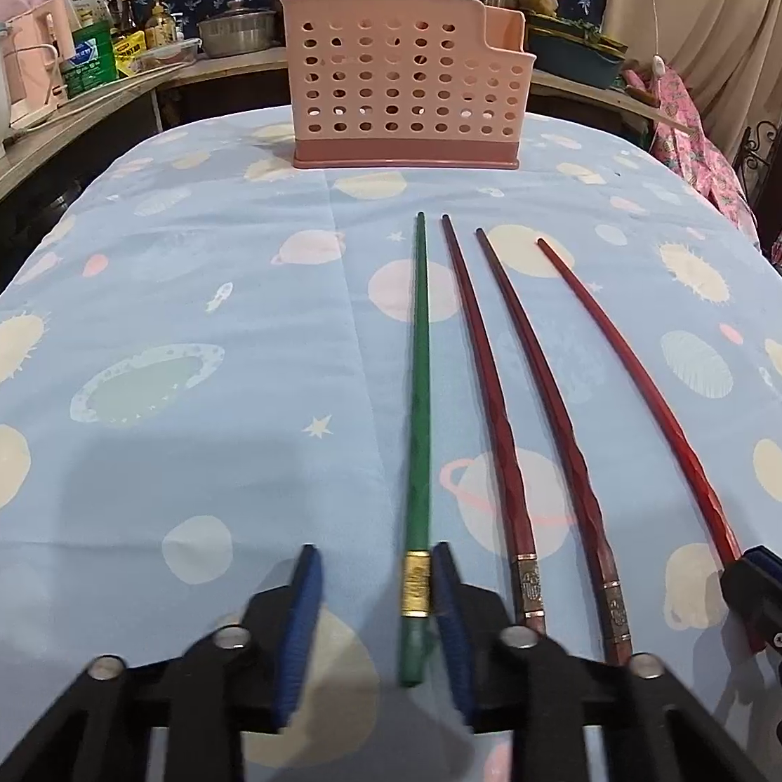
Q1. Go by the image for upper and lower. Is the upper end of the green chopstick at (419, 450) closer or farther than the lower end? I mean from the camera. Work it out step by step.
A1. Ends: upper (418, 213); lower (411, 687)
Axis, lower to upper (right, down, forward): (0.05, -0.78, 0.63)
Result: Farther.

